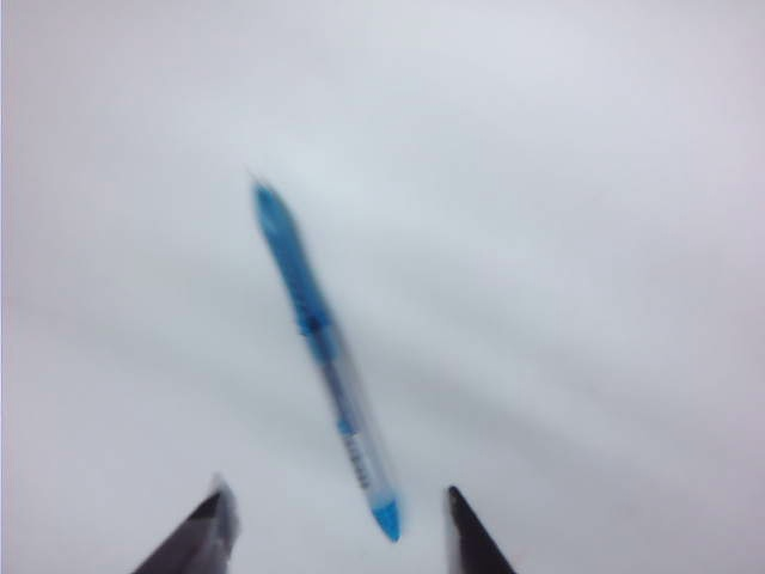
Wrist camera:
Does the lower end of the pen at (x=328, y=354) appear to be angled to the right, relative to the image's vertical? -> Yes
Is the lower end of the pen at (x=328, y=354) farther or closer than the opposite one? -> Farther
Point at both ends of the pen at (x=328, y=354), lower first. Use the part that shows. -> (x=396, y=540) and (x=263, y=180)
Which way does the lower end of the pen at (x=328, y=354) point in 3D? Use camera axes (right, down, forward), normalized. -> (0.31, 0.92, 0.23)
